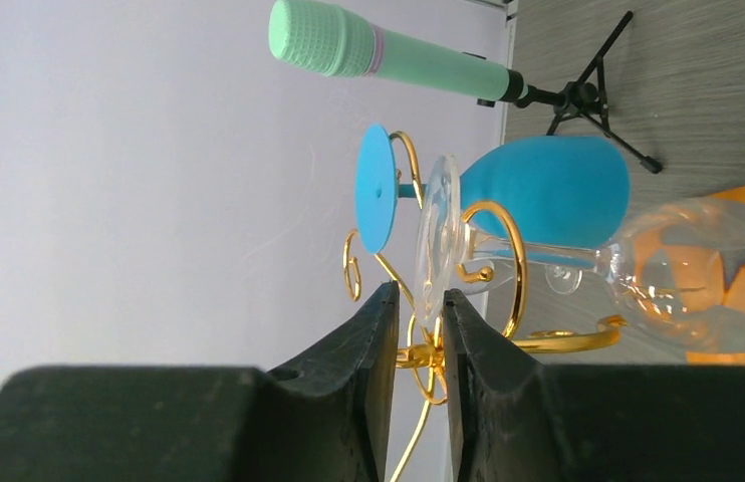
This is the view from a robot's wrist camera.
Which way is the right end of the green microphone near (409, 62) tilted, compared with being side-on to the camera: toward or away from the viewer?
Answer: away
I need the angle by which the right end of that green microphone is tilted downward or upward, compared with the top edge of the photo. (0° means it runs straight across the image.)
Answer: 13 degrees down
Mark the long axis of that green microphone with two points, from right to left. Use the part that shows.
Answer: (540, 92) and (268, 30)
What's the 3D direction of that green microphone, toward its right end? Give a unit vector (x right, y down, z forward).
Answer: x=0.84, y=-0.08, z=0.53
